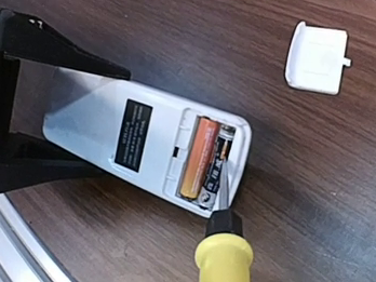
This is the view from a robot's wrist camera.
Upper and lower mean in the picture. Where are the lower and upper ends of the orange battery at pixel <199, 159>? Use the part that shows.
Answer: <187, 198> and <210, 119>
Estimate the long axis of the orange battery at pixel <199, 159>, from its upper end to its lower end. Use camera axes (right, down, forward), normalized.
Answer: (-0.27, 0.94, 0.22)
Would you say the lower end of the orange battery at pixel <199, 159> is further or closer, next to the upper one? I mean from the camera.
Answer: Further.
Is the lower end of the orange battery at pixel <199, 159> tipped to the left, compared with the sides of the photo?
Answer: Yes.
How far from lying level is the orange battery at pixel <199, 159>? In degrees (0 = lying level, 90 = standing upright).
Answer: 27 degrees.
